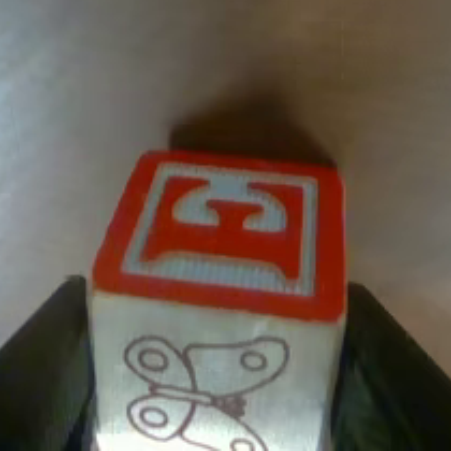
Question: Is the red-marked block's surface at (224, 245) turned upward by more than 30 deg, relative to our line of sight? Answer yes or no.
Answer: yes

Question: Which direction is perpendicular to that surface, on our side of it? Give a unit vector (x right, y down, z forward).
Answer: (0.03, -0.70, -0.72)

